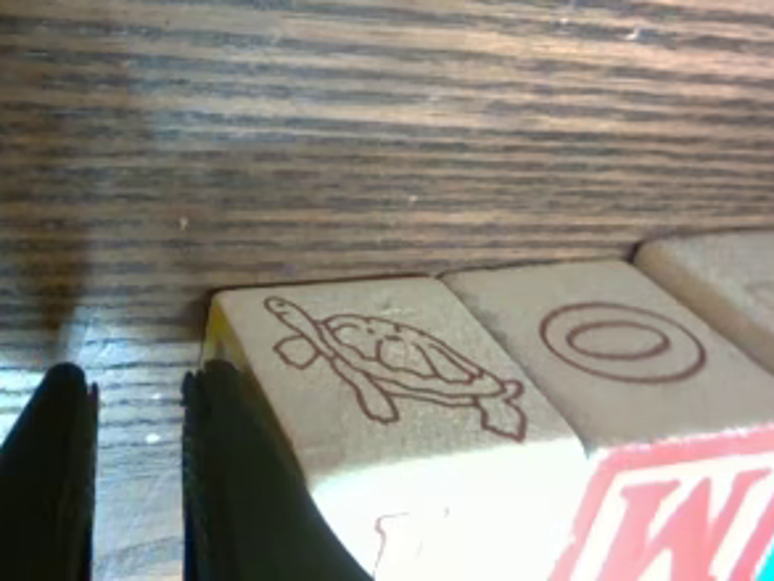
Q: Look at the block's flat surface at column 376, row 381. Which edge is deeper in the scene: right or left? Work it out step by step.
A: Normal (right, down, forward): [0.20, -0.79, -0.58]
Result: Right
